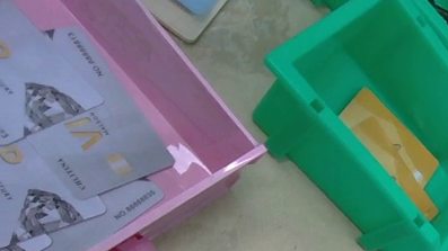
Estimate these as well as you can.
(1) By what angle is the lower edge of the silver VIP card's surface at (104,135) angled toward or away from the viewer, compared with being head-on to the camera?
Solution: Toward by 20 degrees
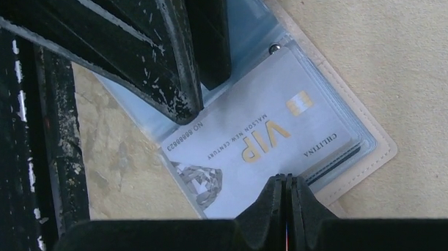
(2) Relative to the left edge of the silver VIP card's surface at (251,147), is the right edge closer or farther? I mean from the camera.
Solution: Closer
